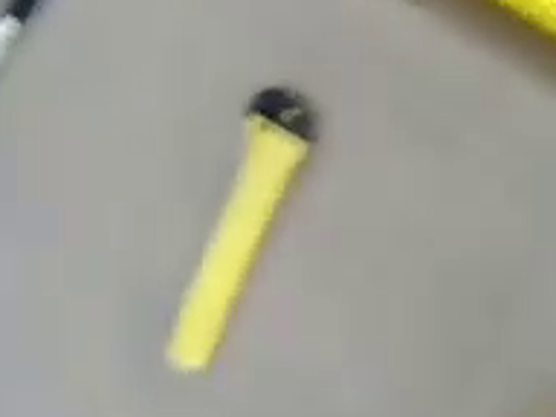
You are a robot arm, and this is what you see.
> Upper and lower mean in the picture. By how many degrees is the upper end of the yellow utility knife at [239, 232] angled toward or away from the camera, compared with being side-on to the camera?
7° toward
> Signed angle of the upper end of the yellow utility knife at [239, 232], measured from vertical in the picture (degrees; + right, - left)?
22
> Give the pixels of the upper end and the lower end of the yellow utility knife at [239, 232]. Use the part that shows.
[300, 94] and [185, 373]
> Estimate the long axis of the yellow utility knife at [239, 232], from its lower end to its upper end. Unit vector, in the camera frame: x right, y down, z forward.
(0.41, -0.91, -0.09)
